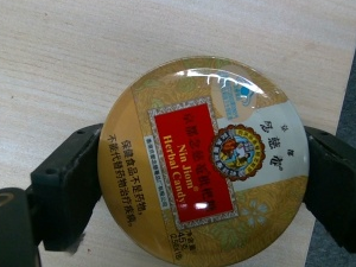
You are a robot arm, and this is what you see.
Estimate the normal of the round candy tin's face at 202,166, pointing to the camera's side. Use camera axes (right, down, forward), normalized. [-0.01, 0.00, -1.00]
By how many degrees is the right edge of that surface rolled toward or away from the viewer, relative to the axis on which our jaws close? toward by 1°
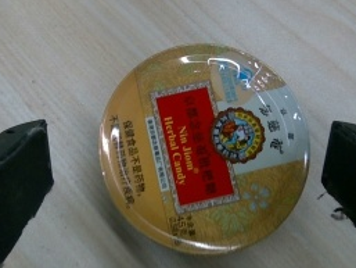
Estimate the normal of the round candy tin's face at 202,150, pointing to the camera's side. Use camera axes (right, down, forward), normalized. [0.02, -0.10, -0.99]
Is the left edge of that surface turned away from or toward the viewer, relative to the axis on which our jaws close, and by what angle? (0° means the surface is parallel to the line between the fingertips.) away by 2°
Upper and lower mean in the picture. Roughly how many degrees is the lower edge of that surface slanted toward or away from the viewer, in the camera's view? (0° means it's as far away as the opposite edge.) toward by 3°
